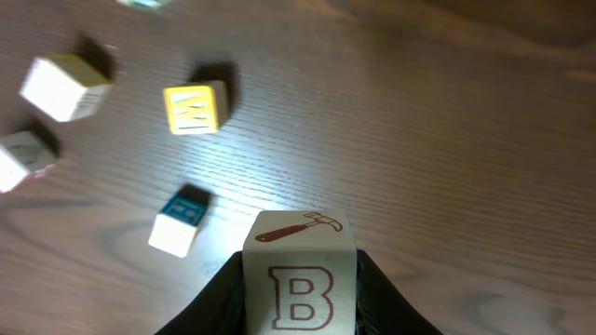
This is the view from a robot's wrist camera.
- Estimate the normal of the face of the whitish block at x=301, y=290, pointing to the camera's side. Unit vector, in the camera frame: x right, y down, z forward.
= (0.02, 0.14, -0.99)
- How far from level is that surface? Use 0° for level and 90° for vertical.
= 15°
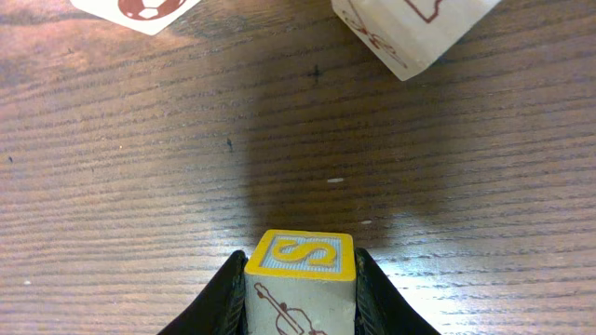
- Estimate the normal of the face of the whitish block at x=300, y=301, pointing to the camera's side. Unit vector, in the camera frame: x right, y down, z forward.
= (-0.09, 0.17, -0.98)
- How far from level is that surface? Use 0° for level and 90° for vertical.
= 4°
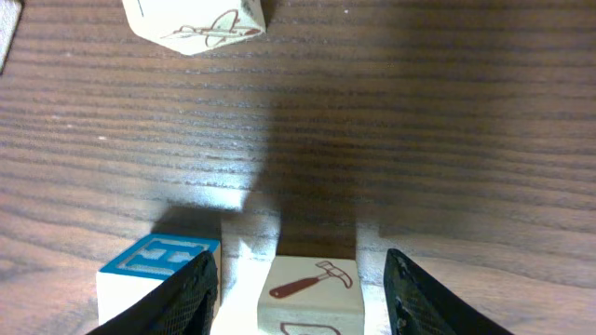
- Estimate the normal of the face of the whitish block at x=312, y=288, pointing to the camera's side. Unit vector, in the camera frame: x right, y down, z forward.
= (0.03, -0.98, -0.19)
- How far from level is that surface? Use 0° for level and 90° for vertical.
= 90°
